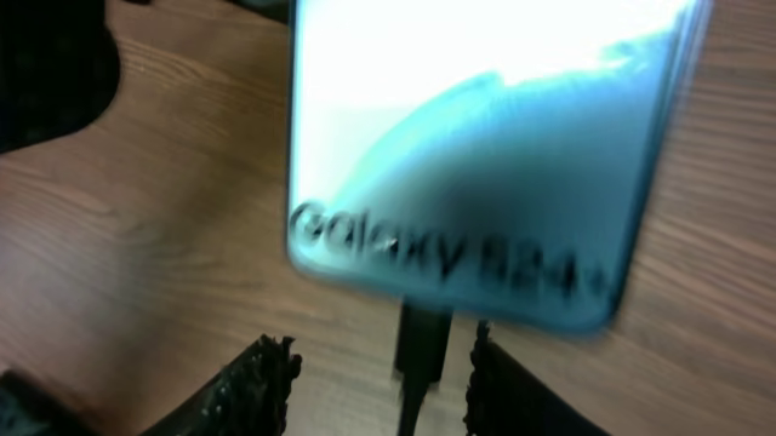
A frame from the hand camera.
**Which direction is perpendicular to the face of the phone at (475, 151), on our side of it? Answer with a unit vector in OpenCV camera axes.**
(-0.37, 0.23, -0.90)

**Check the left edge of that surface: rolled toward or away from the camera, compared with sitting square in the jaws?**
away

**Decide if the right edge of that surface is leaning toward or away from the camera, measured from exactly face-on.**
toward

